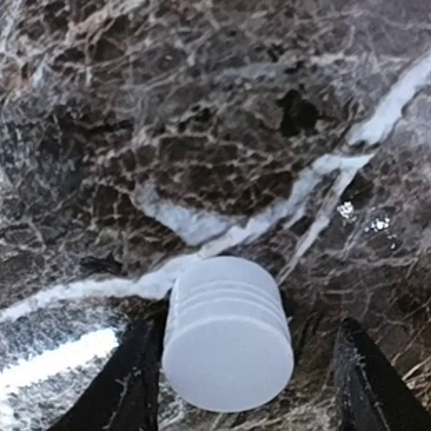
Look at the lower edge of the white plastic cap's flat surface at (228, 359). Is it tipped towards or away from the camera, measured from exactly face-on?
Away.
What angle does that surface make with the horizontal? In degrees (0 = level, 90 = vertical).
5°.
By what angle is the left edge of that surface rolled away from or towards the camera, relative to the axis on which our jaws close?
2° towards.
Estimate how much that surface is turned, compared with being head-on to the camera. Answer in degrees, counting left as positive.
0
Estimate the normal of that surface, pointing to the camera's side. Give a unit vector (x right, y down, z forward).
[-0.03, 0.32, -0.95]
